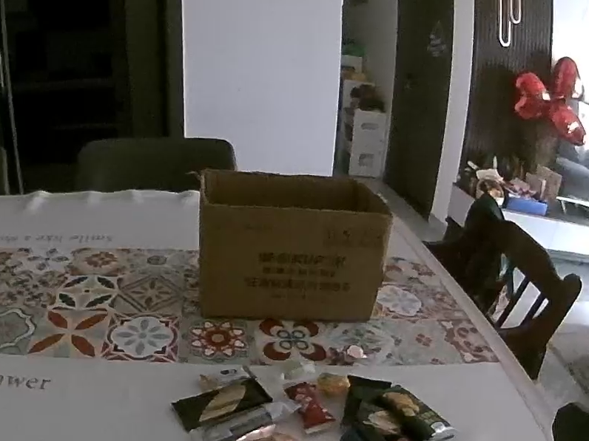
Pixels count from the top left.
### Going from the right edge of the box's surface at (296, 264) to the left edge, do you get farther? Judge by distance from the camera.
nope

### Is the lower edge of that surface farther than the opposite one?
yep

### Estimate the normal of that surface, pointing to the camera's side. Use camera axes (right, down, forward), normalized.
x=0.16, y=0.39, z=-0.91

